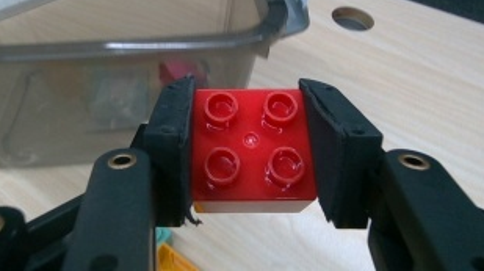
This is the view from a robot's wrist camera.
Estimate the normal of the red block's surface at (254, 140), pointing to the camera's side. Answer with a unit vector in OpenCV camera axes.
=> x=0.04, y=-0.30, z=-0.95
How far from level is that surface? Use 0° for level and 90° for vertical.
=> 18 degrees
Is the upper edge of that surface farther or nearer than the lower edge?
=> Farther
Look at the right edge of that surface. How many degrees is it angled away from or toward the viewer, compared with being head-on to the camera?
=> Away by 5 degrees
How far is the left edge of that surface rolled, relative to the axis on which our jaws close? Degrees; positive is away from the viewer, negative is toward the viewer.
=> 2
